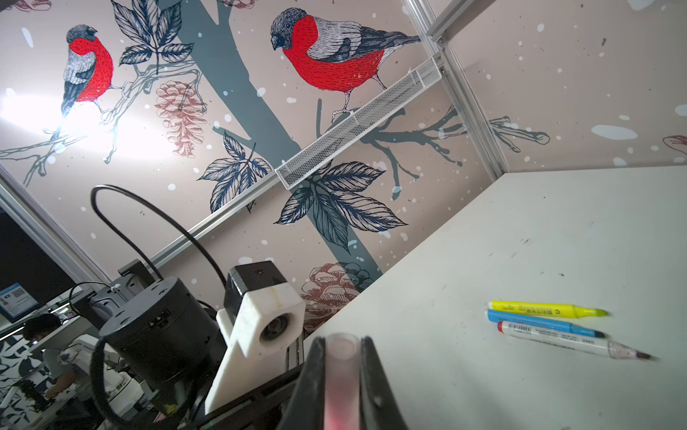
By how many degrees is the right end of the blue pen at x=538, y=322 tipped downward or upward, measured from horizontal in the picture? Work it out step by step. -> Ends: right x=604, y=334; left x=486, y=312
Result: Down by 10°.
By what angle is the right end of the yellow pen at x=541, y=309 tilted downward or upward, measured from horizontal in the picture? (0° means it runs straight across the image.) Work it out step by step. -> Ends: right x=607, y=315; left x=488, y=305
Result: Down by 5°.
